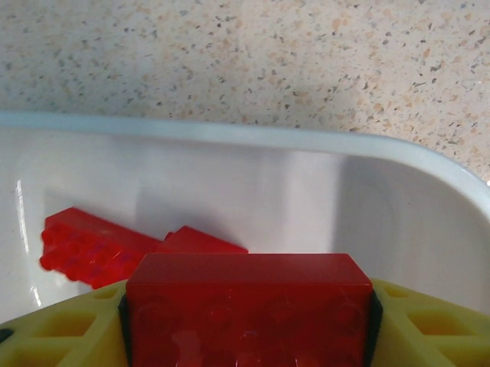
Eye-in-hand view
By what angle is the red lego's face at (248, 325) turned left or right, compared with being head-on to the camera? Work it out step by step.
Normal (right, down, forward): x=0.00, y=0.06, z=-1.00
Result: right by 1°
